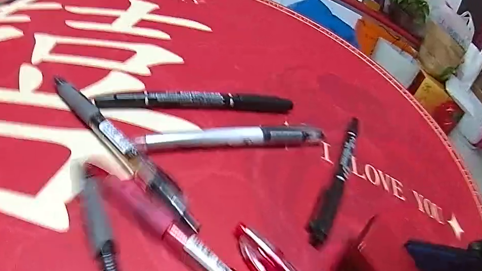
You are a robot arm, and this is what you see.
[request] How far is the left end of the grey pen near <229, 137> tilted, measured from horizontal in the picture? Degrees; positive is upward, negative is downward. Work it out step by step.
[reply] Ends: left <133, 144>; right <323, 135>
Result: -3
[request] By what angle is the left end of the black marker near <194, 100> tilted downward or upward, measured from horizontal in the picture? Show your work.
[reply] Ends: left <94, 100>; right <293, 107>
Result: Upward by 2°
